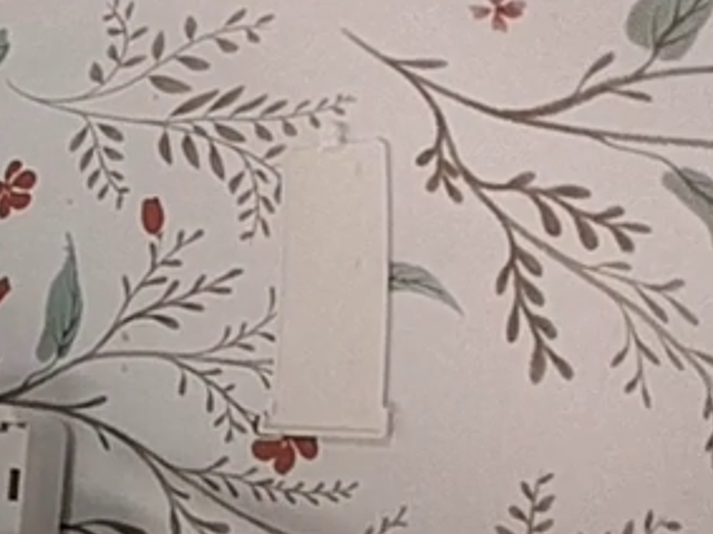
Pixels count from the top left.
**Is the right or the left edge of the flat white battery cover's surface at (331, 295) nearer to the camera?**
the right edge

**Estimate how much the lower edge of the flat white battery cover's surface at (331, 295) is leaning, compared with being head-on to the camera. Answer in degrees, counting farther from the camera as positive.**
-17

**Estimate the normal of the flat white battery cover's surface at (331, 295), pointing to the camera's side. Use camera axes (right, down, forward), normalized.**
(-0.31, -0.31, -0.90)

